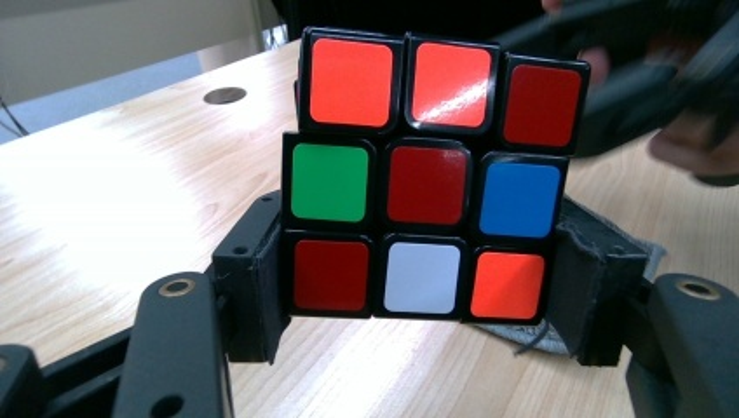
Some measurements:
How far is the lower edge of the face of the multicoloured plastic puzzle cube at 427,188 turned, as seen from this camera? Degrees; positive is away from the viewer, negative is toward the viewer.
8
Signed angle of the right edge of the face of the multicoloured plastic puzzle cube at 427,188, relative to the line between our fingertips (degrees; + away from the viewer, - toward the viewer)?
0
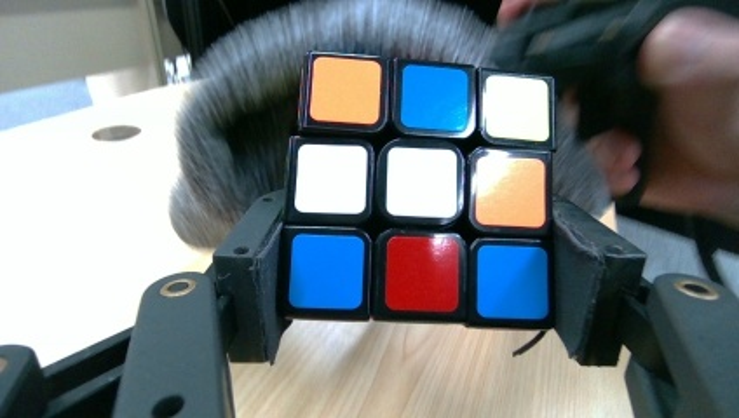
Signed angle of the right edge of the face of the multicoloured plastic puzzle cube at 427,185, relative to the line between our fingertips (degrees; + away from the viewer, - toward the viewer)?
2
